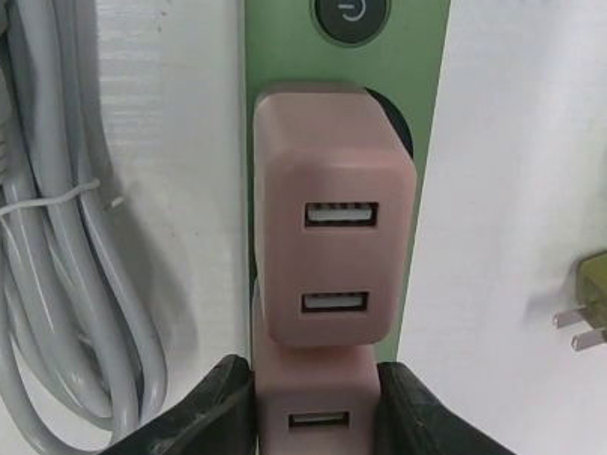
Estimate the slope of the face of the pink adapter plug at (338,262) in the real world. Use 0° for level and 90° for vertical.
3 degrees

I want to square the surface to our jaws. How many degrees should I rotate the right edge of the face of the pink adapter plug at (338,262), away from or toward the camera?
turn it 7 degrees toward the camera

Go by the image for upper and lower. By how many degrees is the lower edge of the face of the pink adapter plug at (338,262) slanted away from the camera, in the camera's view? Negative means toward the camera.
30

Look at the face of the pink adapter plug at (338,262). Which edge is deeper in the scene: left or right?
the right edge

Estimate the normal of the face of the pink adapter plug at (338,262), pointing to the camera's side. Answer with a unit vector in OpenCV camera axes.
x=0.08, y=0.44, z=-0.89

